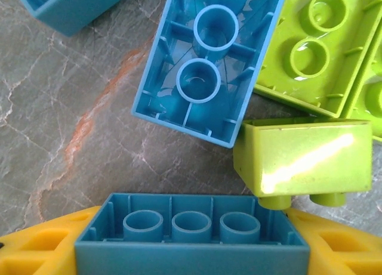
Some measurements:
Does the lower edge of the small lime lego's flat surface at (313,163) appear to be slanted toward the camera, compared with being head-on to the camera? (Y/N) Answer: N
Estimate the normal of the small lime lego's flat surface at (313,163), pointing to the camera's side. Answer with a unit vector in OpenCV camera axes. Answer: [-0.01, 0.11, -0.99]
